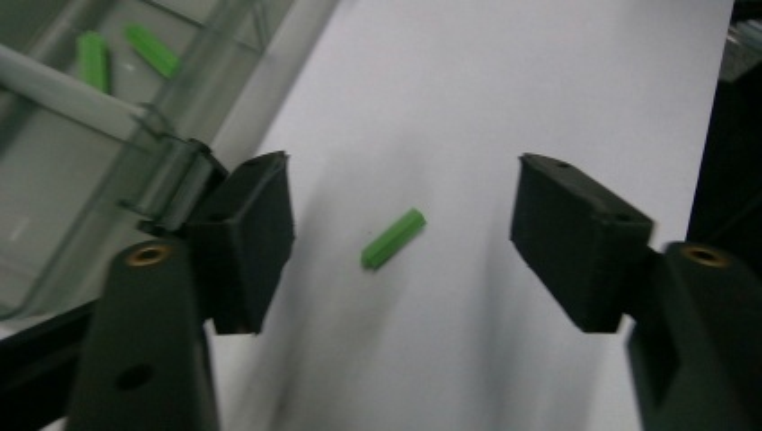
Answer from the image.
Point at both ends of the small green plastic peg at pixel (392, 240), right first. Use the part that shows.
(422, 214) and (362, 266)
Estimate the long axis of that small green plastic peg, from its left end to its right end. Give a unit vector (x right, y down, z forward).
x=0.74, y=-0.63, z=0.25
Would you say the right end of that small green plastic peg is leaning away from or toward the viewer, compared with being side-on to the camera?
Away
